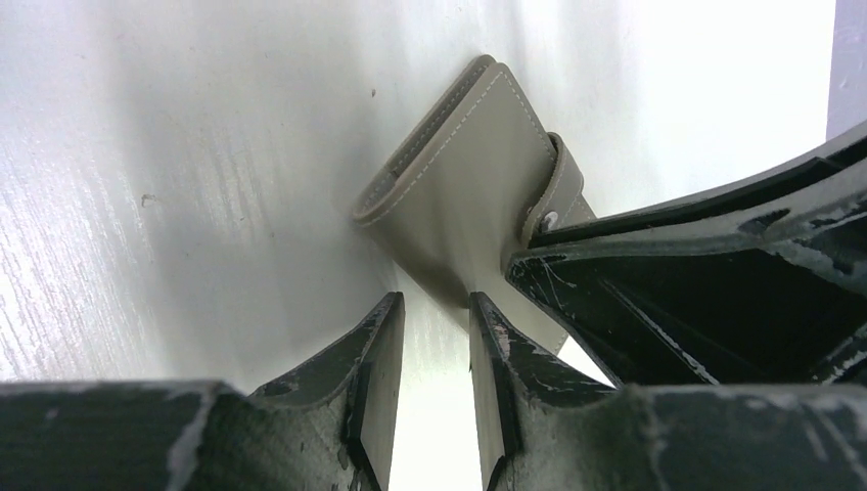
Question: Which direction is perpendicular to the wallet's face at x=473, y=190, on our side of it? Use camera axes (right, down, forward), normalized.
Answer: x=0.56, y=0.14, z=-0.82

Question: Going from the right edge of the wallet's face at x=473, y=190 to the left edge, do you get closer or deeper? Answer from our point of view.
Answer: Closer.

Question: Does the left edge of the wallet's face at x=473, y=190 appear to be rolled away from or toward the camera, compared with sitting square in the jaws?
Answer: Toward.

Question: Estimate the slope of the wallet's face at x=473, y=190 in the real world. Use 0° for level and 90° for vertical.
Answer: 2°.

